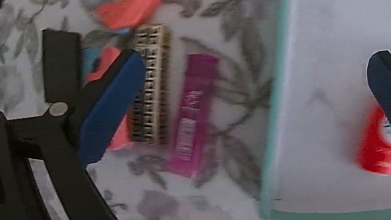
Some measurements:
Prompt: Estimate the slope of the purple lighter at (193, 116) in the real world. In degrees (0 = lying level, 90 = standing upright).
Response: 2°.

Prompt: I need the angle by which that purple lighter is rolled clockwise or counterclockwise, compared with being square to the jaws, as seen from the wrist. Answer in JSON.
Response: {"direction": "CW", "degrees": 10}

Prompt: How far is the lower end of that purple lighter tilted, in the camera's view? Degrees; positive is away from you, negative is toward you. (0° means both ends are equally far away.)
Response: 3

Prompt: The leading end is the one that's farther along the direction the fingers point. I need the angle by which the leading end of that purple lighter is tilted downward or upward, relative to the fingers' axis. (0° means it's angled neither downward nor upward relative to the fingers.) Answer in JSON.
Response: {"direction": "up", "degrees": 46}

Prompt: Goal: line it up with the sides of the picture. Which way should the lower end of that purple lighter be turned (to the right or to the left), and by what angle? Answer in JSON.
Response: {"turn": "right", "degrees": 9}

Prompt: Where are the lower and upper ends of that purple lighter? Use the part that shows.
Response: (184, 176) and (204, 54)

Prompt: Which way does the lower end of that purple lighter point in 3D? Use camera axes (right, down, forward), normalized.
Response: (-0.18, 0.98, 0.02)

